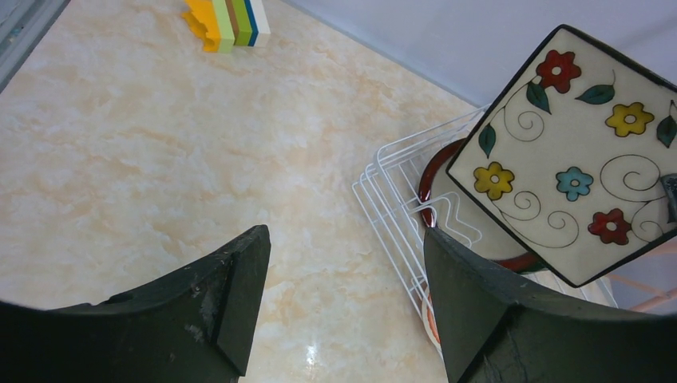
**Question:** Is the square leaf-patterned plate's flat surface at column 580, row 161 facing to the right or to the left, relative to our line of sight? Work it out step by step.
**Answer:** Normal (right, down, forward): x=-0.67, y=0.31, z=-0.68
Result: To the left.

